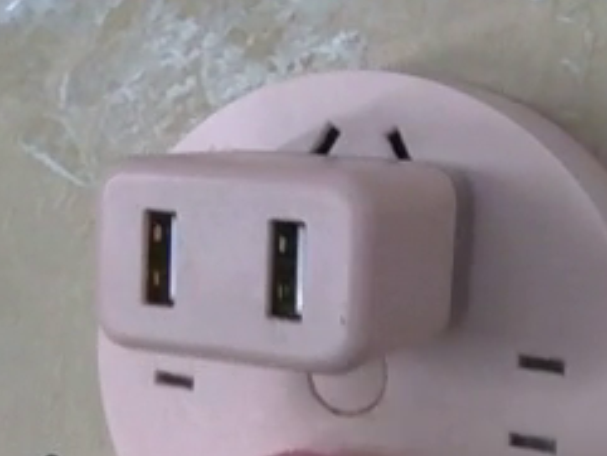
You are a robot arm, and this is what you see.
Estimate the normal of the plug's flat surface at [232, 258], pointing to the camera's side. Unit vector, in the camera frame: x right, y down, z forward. (-0.43, 0.06, -0.90)
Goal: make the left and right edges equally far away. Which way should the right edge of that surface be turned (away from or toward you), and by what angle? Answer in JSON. {"turn": "away", "degrees": 29}
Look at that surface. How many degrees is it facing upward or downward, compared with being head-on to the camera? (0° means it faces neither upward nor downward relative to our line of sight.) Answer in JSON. {"direction": "down", "degrees": 6}
